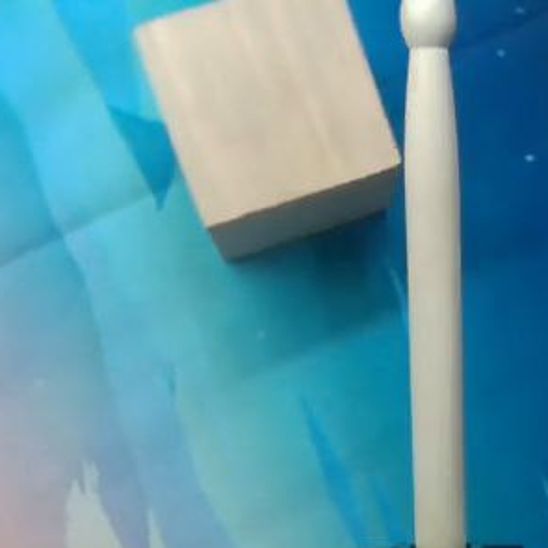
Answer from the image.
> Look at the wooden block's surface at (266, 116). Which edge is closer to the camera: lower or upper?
The lower edge
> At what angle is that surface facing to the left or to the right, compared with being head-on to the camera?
To the left by 4 degrees
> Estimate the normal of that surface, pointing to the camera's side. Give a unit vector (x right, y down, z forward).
x=-0.06, y=-0.14, z=-0.99
